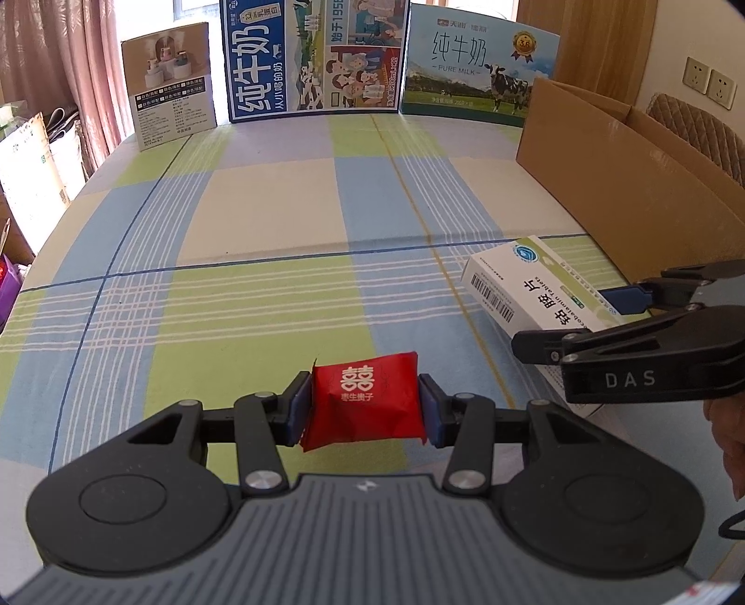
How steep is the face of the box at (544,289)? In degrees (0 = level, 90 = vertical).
0°
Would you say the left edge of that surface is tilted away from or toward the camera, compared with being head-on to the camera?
Toward
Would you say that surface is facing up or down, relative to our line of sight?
Up
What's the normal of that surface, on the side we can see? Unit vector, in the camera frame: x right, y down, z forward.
x=0.07, y=-0.67, z=-0.74
